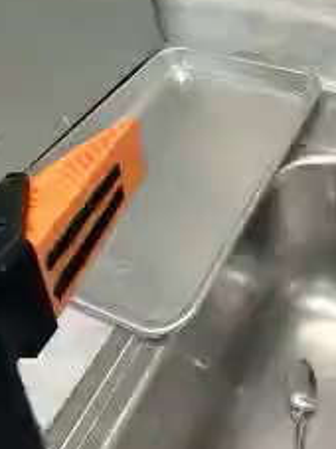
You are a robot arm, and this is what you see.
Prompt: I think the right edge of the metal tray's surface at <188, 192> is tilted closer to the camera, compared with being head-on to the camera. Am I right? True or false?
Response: True.

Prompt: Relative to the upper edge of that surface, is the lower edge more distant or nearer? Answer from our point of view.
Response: Nearer.

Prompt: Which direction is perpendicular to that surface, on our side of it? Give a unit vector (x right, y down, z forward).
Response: (-0.23, -0.59, -0.77)

